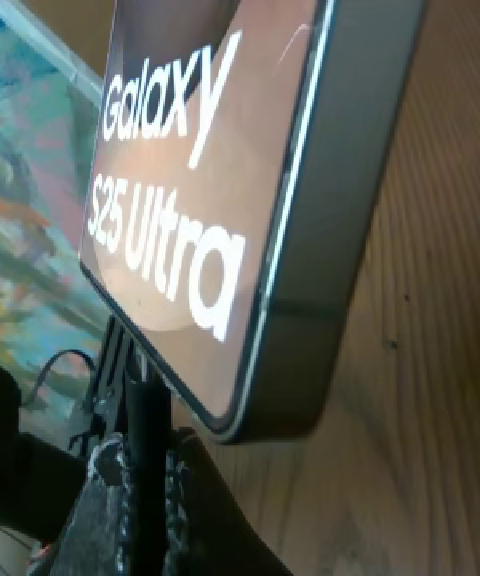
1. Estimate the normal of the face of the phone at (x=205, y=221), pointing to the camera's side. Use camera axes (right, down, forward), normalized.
x=-0.88, y=-0.10, z=-0.47
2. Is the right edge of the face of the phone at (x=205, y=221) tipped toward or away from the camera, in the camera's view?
toward the camera
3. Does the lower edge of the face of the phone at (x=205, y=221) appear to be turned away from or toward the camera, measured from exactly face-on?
toward the camera
